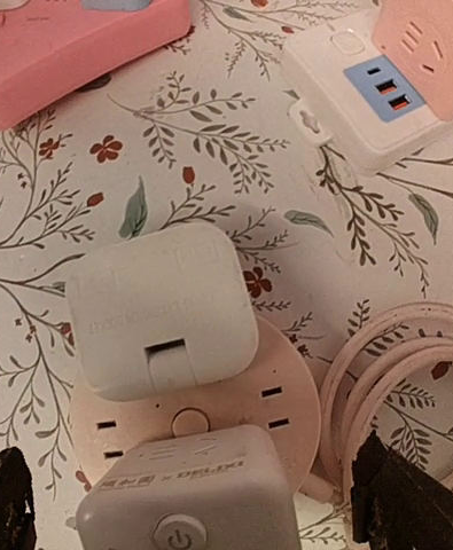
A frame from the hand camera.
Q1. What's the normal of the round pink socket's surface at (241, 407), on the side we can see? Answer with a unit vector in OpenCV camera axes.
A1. (0.00, -0.17, -0.99)

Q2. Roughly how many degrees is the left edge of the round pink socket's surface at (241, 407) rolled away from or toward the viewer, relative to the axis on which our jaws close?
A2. Away from the viewer by 5 deg

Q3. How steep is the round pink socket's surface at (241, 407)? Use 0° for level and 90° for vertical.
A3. 2 deg

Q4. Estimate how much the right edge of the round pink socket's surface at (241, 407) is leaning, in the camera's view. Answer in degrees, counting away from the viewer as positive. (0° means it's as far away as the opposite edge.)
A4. 2

